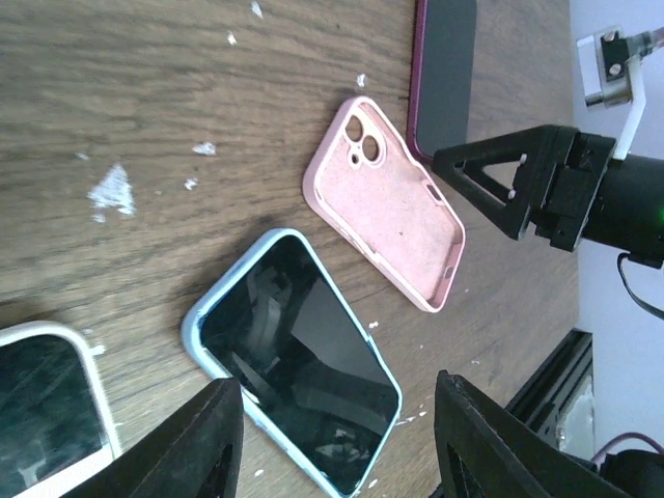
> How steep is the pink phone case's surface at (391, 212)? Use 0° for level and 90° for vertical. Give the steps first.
Normal (right, down, forward): [0.68, 0.01, -0.73]
Up: [0.70, 0.02, -0.71]
Result: 2°
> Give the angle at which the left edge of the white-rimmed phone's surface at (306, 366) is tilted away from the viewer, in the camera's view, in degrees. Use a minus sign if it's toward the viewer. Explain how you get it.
Normal (right, down, forward): [0.70, 0.02, -0.71]
Result: -42
